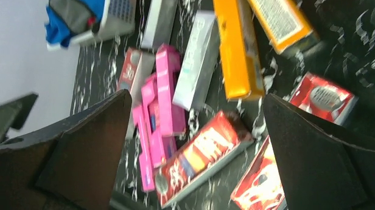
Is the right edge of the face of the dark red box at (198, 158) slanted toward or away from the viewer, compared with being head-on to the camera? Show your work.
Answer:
Normal (right, down, forward): [-0.67, -0.01, -0.74]
Result: Toward
